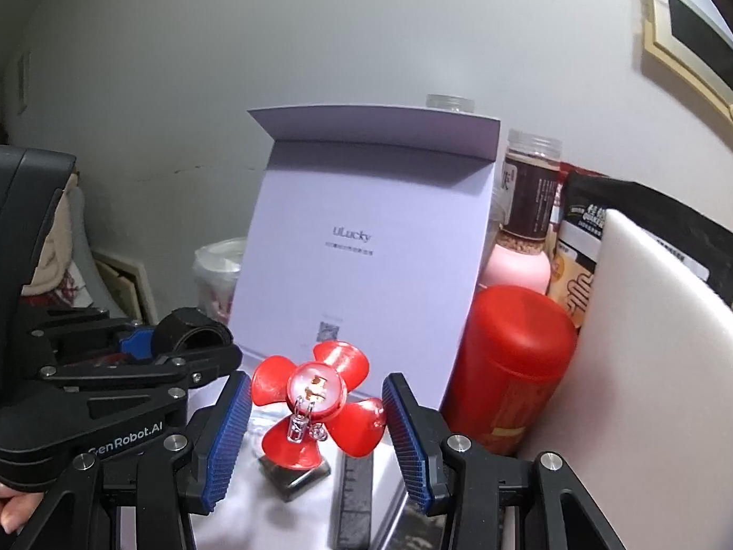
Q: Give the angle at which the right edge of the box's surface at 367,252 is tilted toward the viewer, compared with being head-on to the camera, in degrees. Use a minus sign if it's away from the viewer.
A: 16
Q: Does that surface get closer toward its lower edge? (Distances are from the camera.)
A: Yes
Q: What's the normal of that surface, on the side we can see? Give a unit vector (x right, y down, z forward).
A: [-0.28, -0.09, -0.96]
